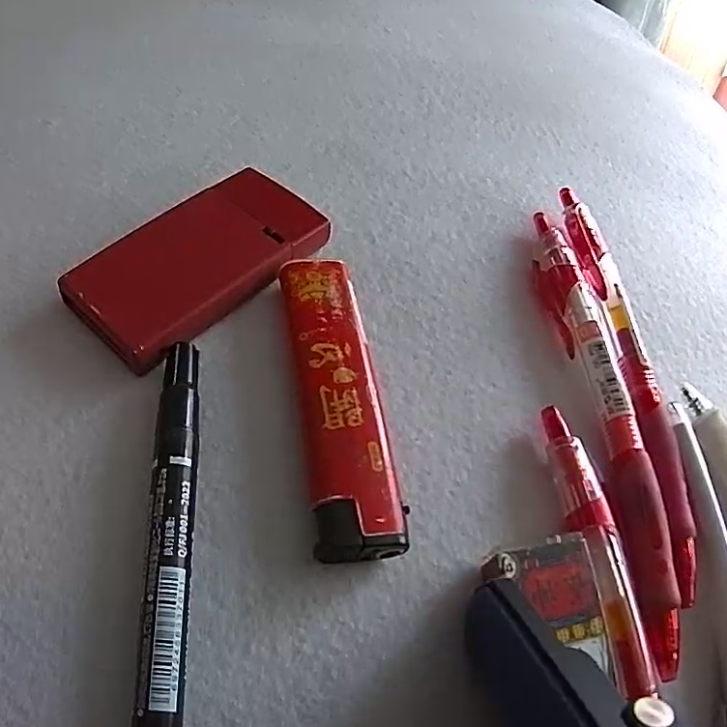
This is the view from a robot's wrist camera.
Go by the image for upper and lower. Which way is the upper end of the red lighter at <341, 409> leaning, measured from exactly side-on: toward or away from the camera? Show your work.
Ends: upper <310, 258>; lower <367, 561>
Axis, lower to upper (right, down, forward): (-0.19, -0.82, 0.54)
Result: Away

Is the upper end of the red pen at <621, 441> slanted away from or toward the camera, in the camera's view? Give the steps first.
Ends: upper <533, 214>; lower <667, 680>
Axis, lower to upper (right, down, forward): (-0.11, -0.81, 0.57)
Result: Away

